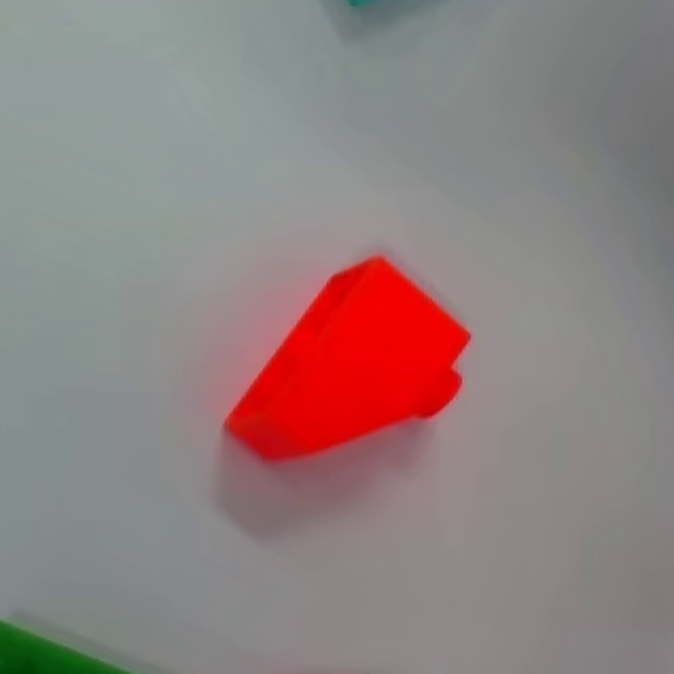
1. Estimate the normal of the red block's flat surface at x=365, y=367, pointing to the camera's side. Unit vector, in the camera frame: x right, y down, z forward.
[0.40, -0.12, -0.91]
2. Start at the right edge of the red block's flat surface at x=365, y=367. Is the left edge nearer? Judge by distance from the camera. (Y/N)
Y
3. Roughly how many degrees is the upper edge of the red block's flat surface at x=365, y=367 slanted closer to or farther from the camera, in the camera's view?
Farther by 7 degrees.
